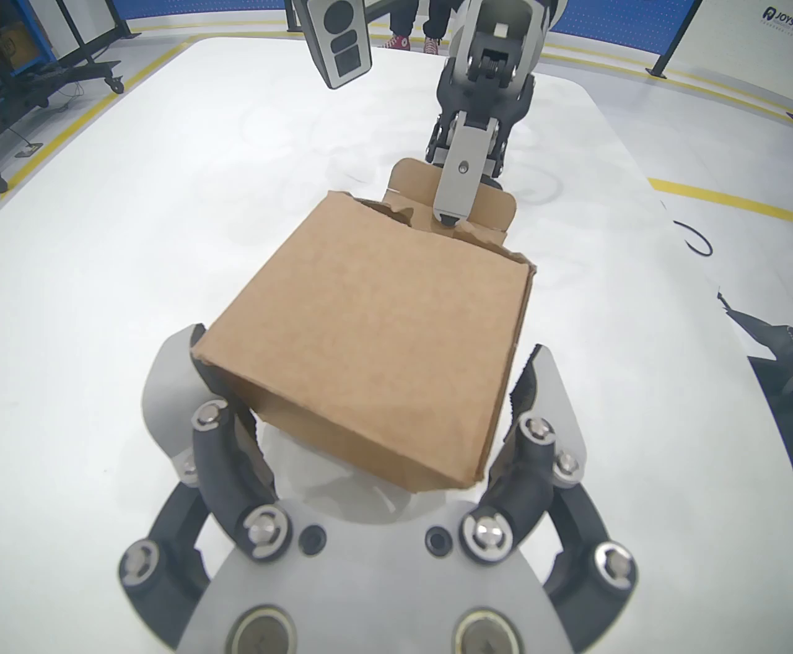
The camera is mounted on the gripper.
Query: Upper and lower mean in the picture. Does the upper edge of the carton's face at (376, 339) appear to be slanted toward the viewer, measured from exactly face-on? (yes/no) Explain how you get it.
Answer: Normal (right, down, forward): x=0.12, y=-0.41, z=-0.90
Result: No.
